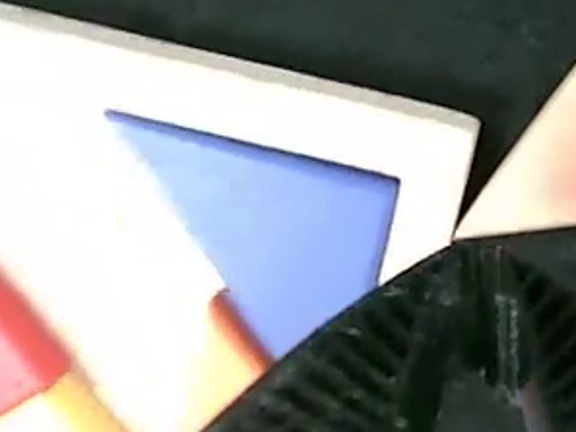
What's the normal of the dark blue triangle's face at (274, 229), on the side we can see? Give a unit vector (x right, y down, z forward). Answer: x=-0.29, y=0.34, z=-0.89
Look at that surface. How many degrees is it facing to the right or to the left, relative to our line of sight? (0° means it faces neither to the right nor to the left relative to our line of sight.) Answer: 19 degrees to the left
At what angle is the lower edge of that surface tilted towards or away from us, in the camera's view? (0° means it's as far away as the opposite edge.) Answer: 22 degrees away from us
